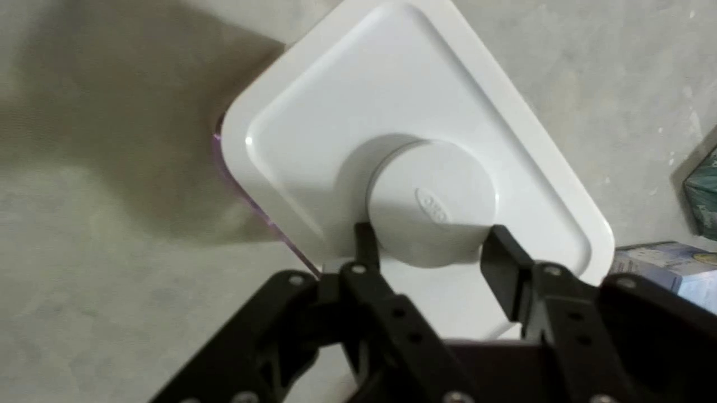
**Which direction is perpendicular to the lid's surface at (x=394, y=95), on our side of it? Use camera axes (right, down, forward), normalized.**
[0.05, 0.26, -0.96]

